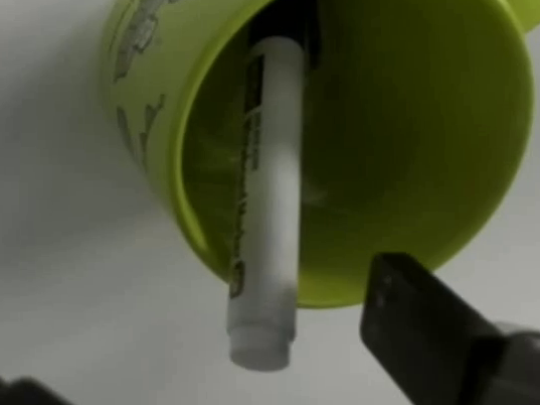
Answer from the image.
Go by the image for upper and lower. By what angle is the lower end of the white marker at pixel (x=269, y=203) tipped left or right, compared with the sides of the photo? left by 2 degrees
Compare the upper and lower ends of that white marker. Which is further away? upper
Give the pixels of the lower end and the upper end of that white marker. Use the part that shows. (x=262, y=370) and (x=276, y=36)
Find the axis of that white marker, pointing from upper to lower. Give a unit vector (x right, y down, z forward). x=-0.03, y=0.83, z=-0.56
